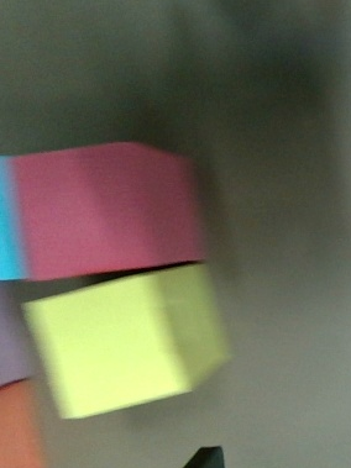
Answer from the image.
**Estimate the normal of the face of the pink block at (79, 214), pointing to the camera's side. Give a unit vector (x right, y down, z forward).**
[-0.41, 0.02, -0.91]

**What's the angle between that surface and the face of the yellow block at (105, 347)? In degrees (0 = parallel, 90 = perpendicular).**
2 degrees

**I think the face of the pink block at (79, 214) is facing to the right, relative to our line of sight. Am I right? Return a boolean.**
false

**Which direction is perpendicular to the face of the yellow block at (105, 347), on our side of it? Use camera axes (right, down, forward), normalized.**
[-0.39, 0.00, -0.92]

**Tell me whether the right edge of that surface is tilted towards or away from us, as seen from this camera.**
towards

